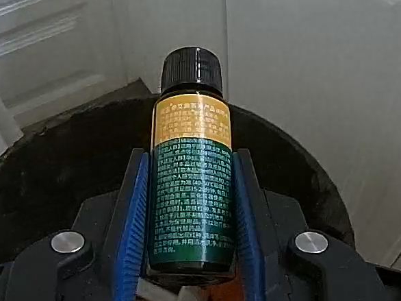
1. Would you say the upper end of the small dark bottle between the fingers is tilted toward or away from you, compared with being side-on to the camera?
away from me
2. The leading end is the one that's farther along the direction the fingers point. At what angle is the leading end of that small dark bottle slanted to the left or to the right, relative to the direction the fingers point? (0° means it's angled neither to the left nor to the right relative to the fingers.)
0 degrees
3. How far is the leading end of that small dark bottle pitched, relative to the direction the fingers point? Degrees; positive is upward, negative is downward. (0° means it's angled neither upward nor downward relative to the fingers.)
35
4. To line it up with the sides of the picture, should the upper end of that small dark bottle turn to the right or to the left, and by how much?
0 degrees
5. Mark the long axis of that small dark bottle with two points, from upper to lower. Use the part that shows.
(193, 46) and (193, 286)
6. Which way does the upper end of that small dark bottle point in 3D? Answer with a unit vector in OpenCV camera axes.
x=-0.01, y=-0.89, z=0.46
